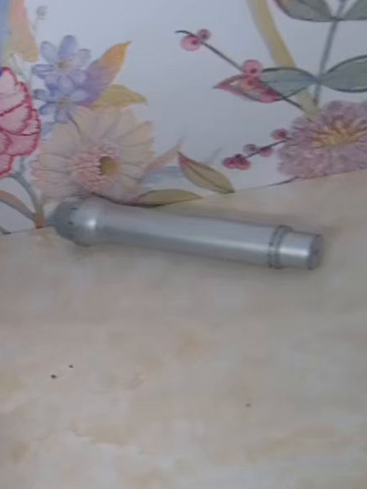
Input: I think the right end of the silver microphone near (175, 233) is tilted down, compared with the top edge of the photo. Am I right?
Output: yes
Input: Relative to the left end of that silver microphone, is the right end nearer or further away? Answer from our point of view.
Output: nearer
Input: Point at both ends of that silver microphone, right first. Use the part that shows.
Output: (322, 253) and (53, 215)
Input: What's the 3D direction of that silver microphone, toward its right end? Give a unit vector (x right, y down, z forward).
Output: (0.87, 0.17, -0.47)
